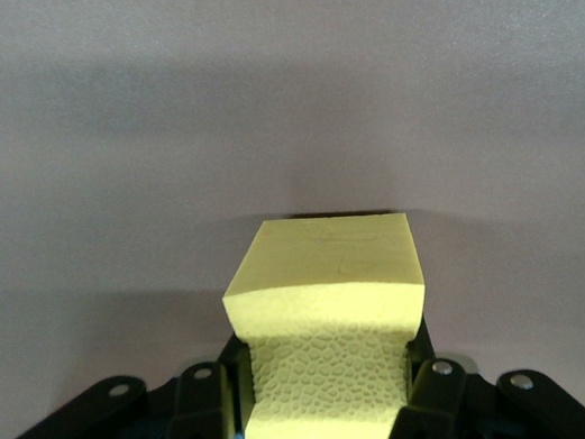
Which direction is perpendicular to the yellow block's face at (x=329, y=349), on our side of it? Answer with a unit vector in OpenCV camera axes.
x=-0.15, y=0.27, z=-0.95
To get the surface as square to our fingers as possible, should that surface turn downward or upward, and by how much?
turn it upward by 2°
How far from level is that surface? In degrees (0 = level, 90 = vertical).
6°
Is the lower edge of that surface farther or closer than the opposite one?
farther
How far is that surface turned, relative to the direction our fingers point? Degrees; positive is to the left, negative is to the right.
0
